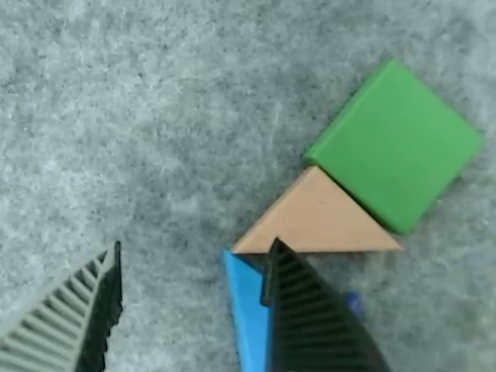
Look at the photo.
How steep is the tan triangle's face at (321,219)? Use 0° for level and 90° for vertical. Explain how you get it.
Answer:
Normal (right, down, forward): (0.07, 0.10, -0.99)
Up: (0.14, 0.05, -0.99)
Result: 5°
